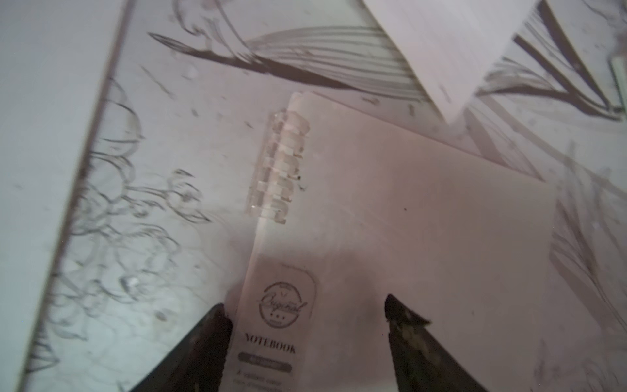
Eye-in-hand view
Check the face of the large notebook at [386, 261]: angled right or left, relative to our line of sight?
Right
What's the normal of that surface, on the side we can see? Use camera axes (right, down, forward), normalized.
[0.19, -0.04, -0.98]
